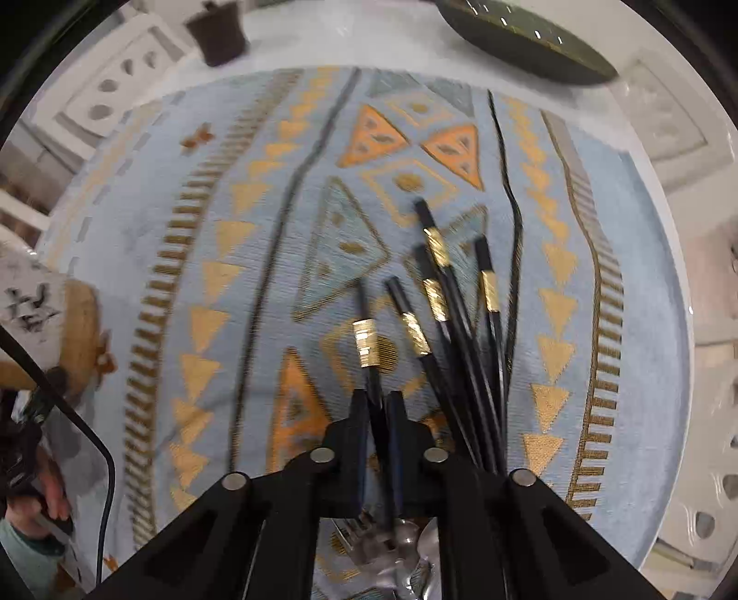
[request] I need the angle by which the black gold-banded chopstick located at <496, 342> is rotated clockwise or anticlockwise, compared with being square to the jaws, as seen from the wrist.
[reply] anticlockwise by 3 degrees
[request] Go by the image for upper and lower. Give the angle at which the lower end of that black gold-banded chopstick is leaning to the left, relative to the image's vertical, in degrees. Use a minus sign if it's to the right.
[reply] -6
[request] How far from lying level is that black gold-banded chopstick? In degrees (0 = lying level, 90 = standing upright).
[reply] 2 degrees
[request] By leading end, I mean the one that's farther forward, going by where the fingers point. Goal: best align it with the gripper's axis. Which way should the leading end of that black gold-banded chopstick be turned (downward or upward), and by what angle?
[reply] turn it down by 64 degrees
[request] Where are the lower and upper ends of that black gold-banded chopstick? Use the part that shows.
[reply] <501, 449> and <478, 236>
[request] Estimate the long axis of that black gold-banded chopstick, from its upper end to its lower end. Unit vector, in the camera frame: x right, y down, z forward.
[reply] (0.04, 0.96, -0.29)
